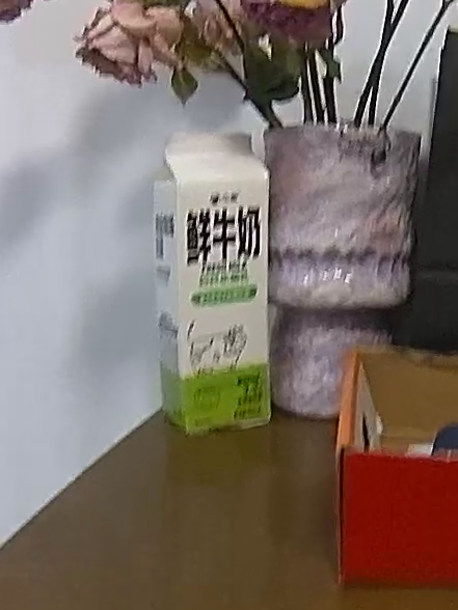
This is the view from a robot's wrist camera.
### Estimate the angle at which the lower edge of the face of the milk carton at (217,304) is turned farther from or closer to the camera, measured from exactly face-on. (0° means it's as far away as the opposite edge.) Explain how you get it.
Normal (right, down, forward): (0.31, 0.13, -0.94)
Result: 8 deg farther from the camera

